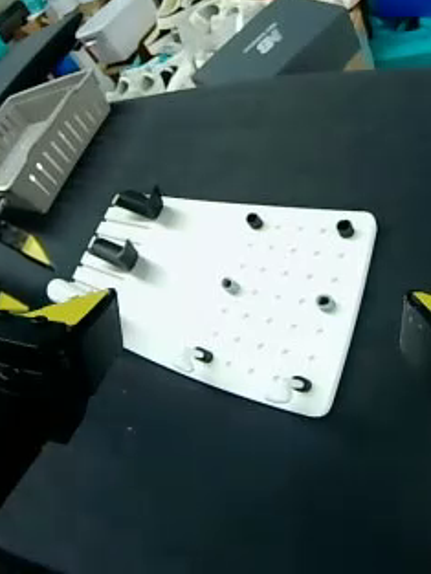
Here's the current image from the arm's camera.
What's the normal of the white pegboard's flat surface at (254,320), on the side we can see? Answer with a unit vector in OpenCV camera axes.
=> [-0.48, -0.37, -0.80]
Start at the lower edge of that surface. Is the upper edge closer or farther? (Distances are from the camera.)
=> farther
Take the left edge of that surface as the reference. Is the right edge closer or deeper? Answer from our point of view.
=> closer
